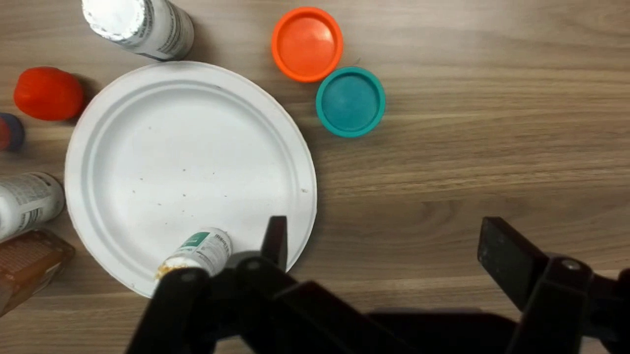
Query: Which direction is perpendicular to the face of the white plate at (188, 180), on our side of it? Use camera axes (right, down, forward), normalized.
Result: x=0.00, y=0.22, z=-0.98
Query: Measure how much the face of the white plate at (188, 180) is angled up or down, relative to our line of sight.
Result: down by 14°
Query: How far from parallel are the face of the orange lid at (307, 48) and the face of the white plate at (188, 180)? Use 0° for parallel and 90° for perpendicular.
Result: 2°
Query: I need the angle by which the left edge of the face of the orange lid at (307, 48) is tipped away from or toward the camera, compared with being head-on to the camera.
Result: away from the camera by 3°
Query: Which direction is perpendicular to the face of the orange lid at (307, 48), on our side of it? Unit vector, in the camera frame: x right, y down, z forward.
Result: x=-0.03, y=0.19, z=-0.98
